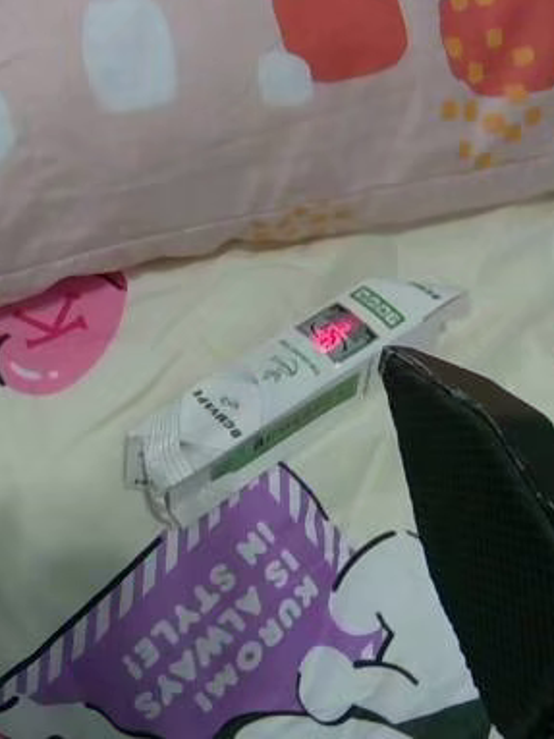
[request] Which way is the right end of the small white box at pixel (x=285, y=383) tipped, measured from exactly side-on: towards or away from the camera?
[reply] Away from the camera.
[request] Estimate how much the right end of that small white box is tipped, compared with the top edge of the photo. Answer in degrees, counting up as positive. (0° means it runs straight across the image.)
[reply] 35
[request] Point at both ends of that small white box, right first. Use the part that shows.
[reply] (x=444, y=271) and (x=133, y=490)
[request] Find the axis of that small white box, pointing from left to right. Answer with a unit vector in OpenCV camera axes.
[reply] x=0.73, y=-0.52, z=0.43
